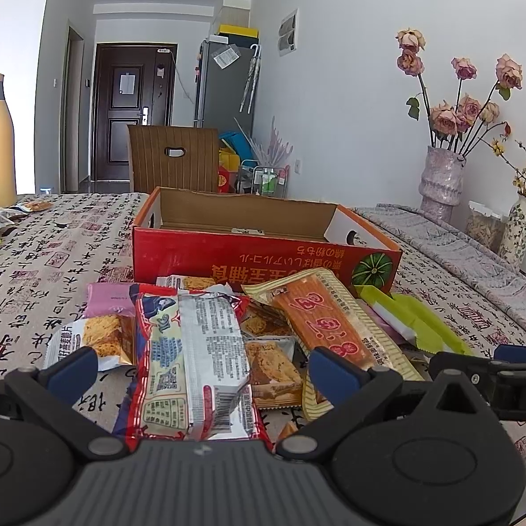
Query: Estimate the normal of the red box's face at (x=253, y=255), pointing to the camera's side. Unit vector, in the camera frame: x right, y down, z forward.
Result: [0.17, 0.45, -0.88]
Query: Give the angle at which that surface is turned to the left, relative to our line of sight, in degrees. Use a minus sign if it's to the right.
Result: -9
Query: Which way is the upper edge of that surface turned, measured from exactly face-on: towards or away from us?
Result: towards
